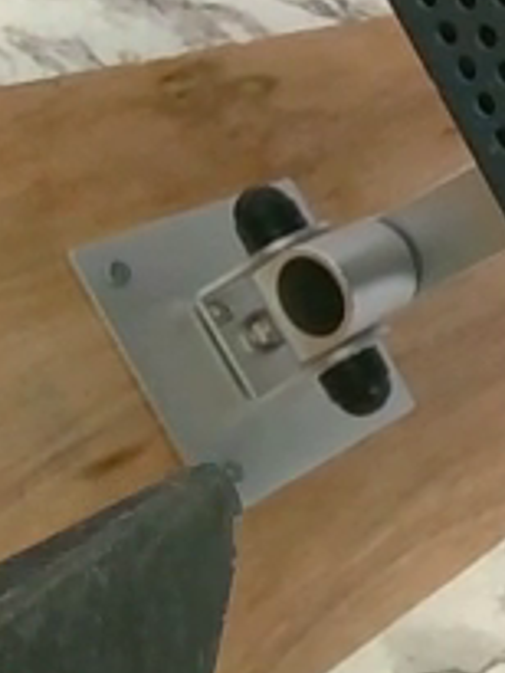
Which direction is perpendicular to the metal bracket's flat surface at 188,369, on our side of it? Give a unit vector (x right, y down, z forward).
[0.52, -0.33, -0.79]
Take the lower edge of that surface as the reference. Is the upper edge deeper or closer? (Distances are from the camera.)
deeper
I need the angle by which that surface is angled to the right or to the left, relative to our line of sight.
31° right
